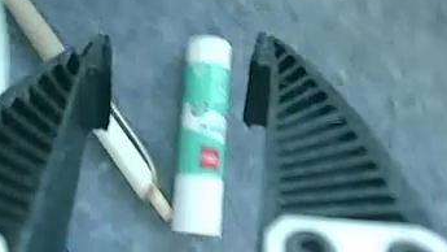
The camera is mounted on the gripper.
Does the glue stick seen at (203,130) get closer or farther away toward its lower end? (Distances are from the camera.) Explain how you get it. Ends: lower (194,235); upper (211,35)
Axis, upper to lower (right, down, forward): x=-0.09, y=0.98, z=-0.16
Result: Closer.
